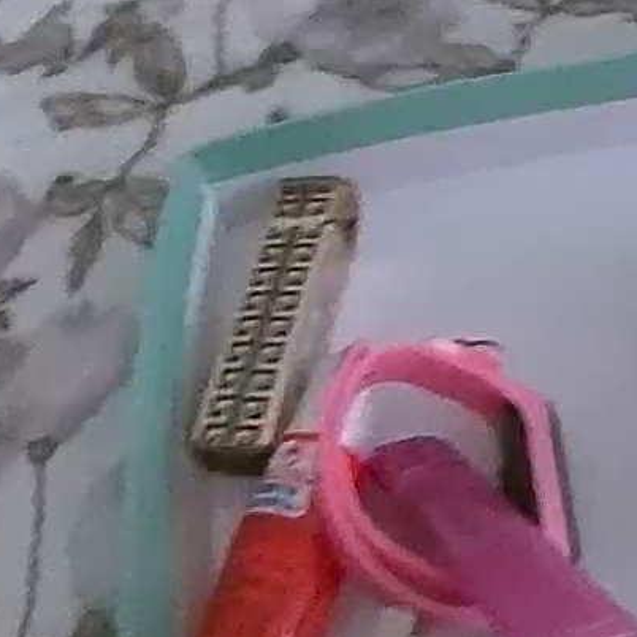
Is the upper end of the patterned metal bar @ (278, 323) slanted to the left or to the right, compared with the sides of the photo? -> Right
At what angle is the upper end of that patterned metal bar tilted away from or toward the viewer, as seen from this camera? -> Away by 30 degrees
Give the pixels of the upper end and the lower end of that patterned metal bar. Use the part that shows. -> (336, 176) and (226, 472)
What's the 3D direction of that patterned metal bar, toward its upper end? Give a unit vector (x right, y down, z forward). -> (0.29, -0.81, 0.51)
